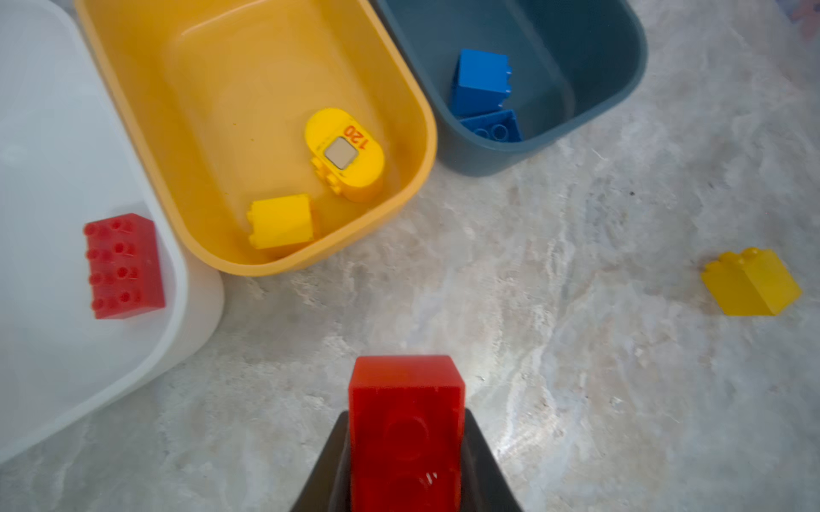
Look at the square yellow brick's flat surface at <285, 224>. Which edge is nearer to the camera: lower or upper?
Lower.
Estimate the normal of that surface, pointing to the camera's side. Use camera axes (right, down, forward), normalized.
x=0.10, y=-0.17, z=-0.98
